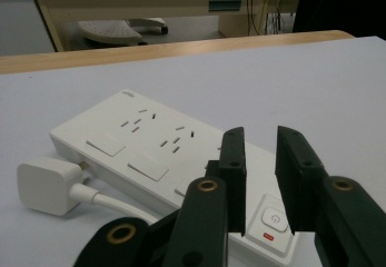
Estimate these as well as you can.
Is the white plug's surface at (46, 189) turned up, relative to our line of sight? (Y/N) N
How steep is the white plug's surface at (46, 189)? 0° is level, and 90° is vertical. 67°
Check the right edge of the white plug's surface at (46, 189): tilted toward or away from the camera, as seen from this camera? toward the camera
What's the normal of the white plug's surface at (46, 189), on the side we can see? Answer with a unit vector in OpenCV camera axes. (-0.26, 0.31, -0.91)
